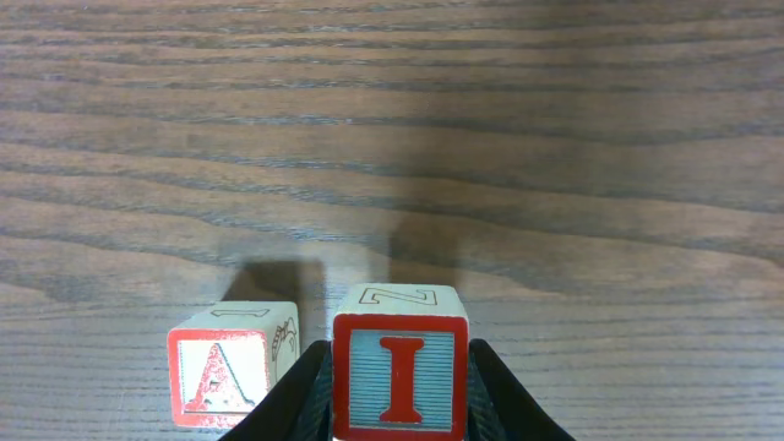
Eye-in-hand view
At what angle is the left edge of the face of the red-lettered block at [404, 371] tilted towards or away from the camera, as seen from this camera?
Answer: 0°.
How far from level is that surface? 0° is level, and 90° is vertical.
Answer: 10°.
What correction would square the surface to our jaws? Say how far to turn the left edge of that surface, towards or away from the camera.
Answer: Turn it 2° towards the camera.
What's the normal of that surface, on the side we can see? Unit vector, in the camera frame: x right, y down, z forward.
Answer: x=-0.04, y=-0.10, z=-0.99
